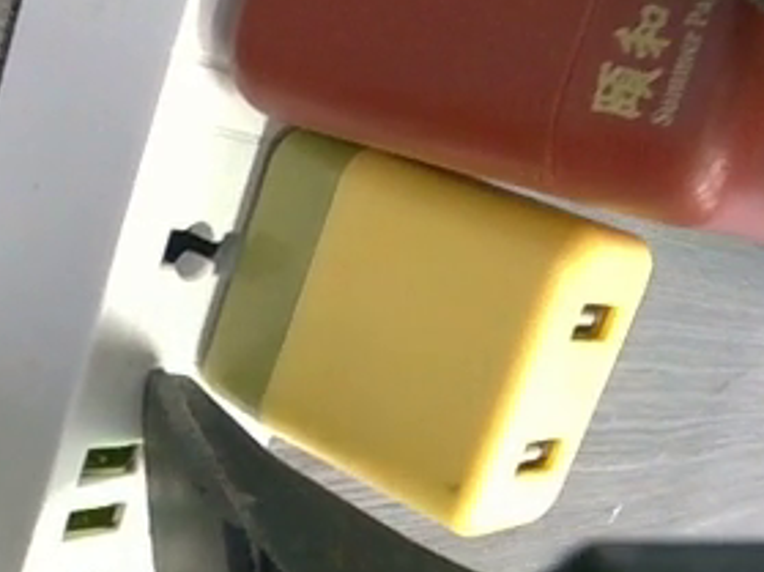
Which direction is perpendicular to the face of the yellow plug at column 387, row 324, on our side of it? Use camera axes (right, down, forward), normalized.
(-0.44, 0.02, -0.90)

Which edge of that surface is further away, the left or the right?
left

